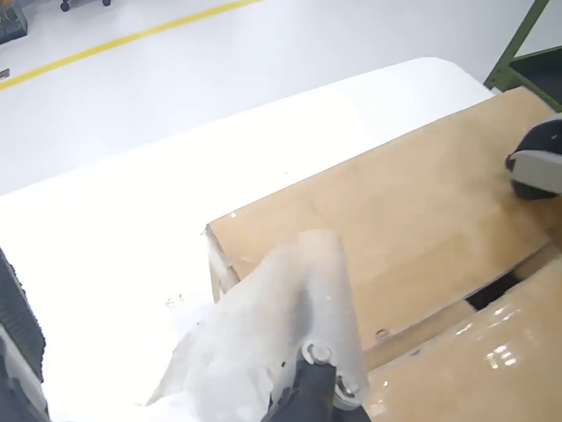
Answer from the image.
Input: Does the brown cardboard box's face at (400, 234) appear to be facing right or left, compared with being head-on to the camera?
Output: right
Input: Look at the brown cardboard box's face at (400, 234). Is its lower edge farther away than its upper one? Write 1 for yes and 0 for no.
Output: 0
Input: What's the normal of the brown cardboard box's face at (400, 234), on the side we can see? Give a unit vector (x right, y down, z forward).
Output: x=0.11, y=-0.62, z=-0.78
